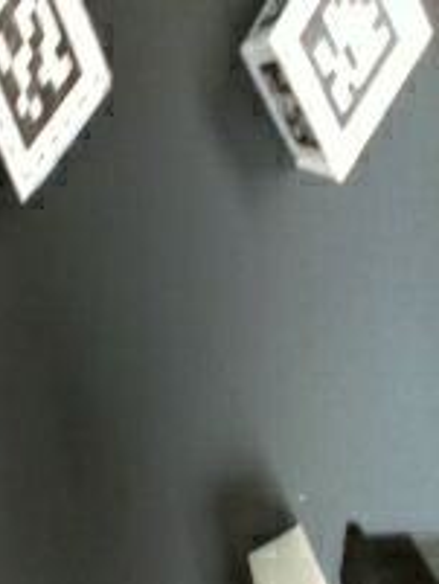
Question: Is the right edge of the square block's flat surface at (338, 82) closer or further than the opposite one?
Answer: Further.

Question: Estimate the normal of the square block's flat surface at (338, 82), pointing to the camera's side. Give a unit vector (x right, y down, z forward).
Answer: (0.21, 0.22, -0.95)

